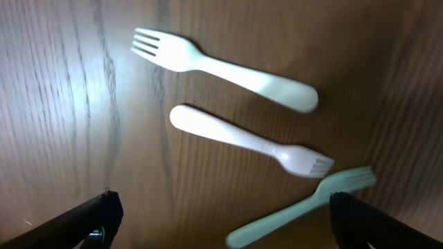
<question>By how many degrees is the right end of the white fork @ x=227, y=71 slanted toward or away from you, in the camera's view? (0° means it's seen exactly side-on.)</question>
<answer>5° away from me</answer>
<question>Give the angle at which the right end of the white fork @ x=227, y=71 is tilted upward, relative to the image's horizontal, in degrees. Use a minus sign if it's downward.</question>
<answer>-19</answer>
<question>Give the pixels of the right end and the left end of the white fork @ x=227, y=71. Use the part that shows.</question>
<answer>x=317, y=102 and x=133, y=38</answer>
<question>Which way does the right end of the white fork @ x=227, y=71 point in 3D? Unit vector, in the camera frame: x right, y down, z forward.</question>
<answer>x=0.95, y=0.30, z=0.12</answer>
